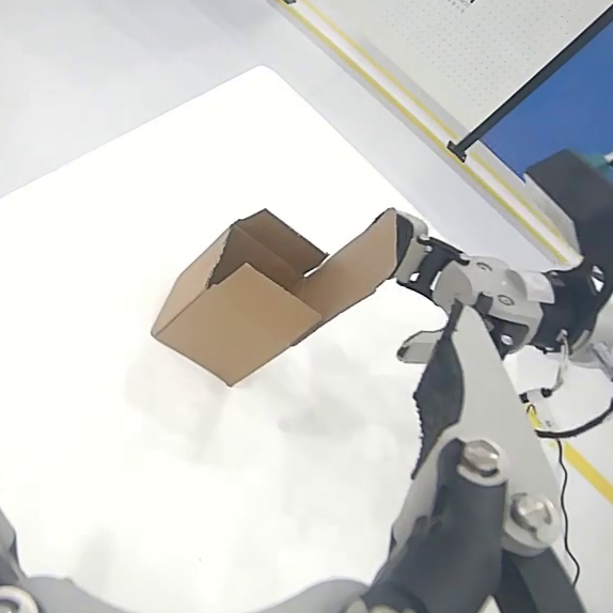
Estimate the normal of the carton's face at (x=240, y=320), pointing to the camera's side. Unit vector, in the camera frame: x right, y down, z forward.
x=-0.08, y=0.67, z=-0.74
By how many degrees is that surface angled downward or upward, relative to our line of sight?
downward by 44 degrees
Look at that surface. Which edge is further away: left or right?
the left edge
